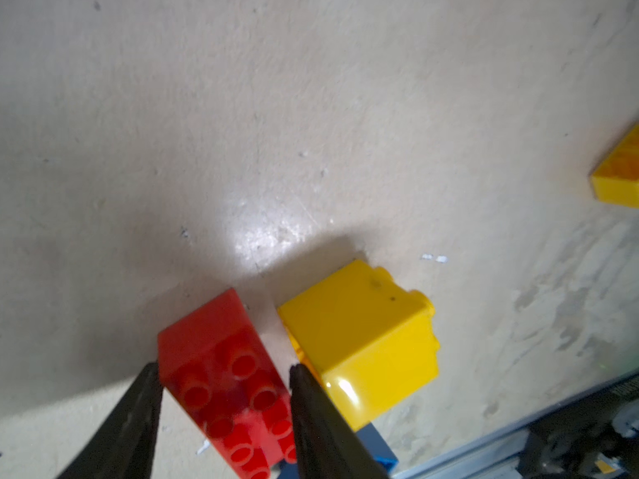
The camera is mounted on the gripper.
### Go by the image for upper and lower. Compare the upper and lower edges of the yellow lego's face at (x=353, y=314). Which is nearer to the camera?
the lower edge

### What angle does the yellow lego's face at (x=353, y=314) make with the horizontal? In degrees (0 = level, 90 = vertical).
84 degrees

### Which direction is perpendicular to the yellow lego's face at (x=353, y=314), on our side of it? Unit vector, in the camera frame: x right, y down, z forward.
[-0.20, -0.76, -0.62]

